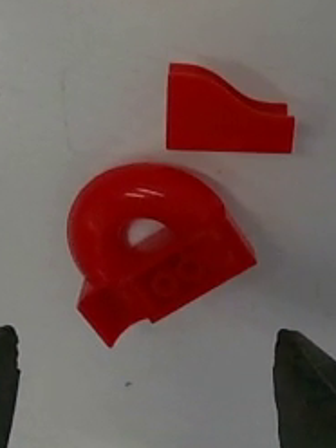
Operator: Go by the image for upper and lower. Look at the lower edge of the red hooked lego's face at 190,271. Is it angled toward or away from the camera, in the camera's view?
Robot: Away
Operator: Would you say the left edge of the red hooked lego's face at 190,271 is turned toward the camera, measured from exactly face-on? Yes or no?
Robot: No
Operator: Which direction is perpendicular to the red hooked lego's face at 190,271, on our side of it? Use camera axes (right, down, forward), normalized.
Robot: x=-0.20, y=0.10, z=-0.98
